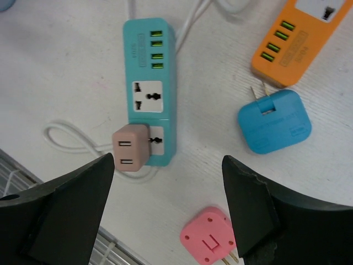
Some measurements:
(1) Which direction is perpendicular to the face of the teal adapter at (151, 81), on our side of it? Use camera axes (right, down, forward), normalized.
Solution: (-0.21, 0.23, -0.95)
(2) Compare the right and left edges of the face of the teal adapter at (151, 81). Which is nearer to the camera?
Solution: right
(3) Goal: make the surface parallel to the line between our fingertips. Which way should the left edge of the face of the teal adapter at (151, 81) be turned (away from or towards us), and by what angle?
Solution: turn it towards us by 12°
